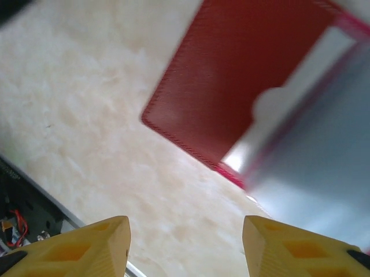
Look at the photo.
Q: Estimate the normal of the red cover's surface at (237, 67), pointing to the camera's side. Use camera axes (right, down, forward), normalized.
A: (-0.35, 0.18, -0.92)
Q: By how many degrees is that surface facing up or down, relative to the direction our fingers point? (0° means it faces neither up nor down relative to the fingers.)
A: 14 degrees up
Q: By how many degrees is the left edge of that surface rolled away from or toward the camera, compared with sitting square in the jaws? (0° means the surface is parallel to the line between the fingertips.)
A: 21 degrees away from the camera
